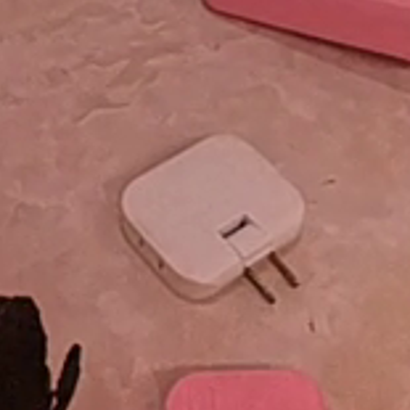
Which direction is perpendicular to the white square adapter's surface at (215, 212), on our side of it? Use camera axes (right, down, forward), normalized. (0.07, -0.54, -0.84)
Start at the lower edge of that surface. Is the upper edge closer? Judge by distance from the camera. No
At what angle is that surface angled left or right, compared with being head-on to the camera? Right by 5°
